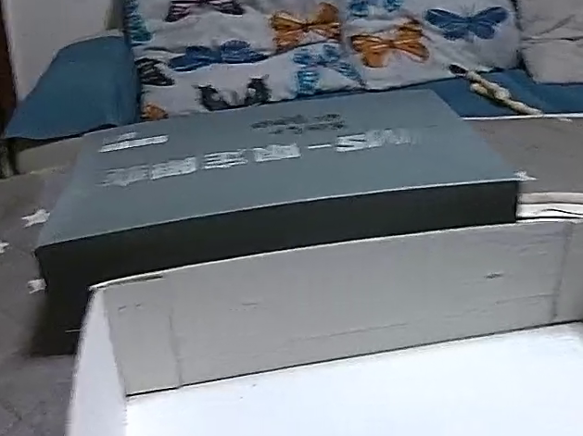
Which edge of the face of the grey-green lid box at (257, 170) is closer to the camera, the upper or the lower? The lower edge
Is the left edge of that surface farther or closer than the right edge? Farther
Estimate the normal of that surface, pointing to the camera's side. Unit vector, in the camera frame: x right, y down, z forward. x=-0.09, y=-0.89, z=-0.44
